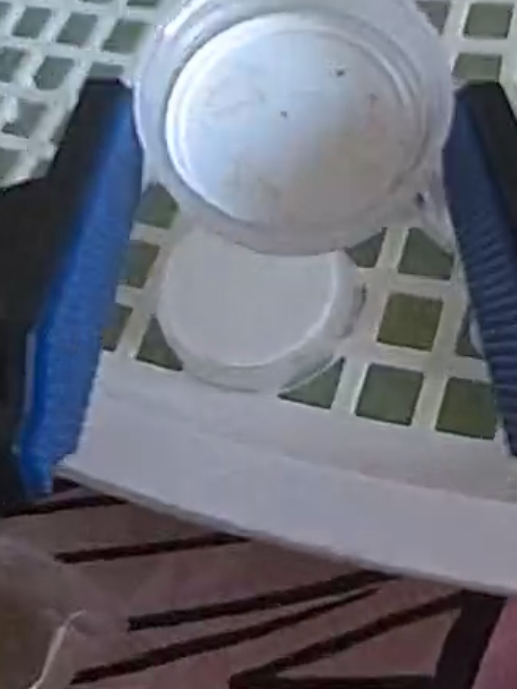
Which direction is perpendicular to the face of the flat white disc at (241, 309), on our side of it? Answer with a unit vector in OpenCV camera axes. (-0.27, -0.35, -0.90)
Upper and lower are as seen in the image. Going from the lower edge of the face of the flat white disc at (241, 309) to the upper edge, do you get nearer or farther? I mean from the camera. Farther.
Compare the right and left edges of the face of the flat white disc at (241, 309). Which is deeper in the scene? The left edge.
